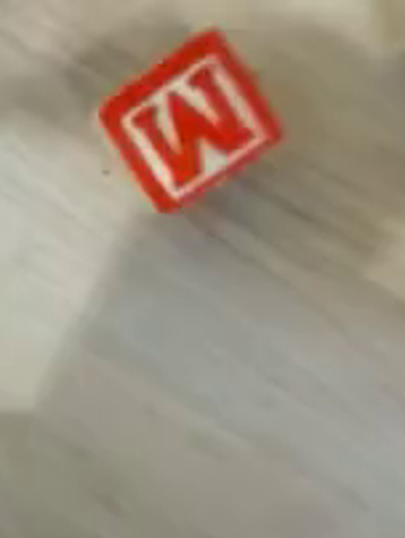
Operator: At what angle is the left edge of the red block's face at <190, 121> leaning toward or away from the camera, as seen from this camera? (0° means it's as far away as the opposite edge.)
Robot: toward the camera by 8°
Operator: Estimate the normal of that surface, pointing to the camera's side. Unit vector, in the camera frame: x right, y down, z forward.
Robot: [0.15, 0.15, -0.98]
